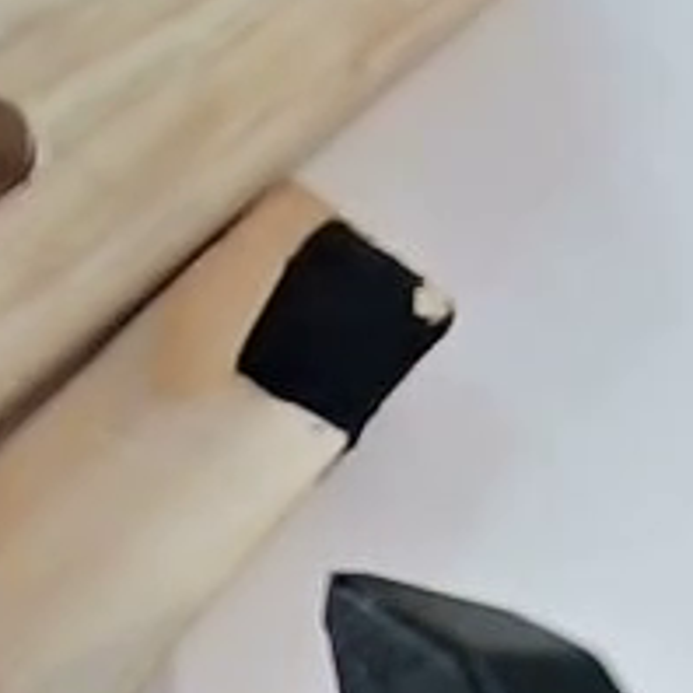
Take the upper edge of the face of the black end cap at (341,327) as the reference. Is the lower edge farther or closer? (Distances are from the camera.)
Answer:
Closer.
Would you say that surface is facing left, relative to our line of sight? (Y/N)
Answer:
N
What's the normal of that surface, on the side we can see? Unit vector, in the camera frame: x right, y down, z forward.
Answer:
x=0.33, y=-0.36, z=-0.87
